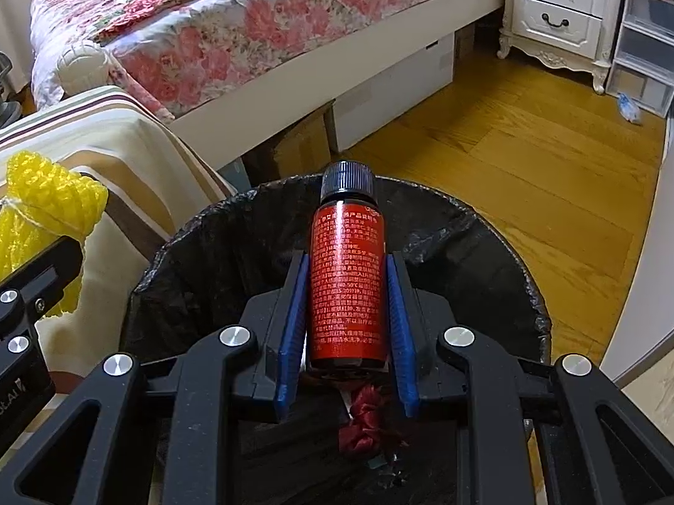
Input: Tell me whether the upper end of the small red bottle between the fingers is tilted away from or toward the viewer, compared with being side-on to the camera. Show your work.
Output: Ends: upper <352, 161>; lower <342, 379>
Axis, lower to upper (right, down, forward): [0.06, -0.89, 0.45]
Result: away
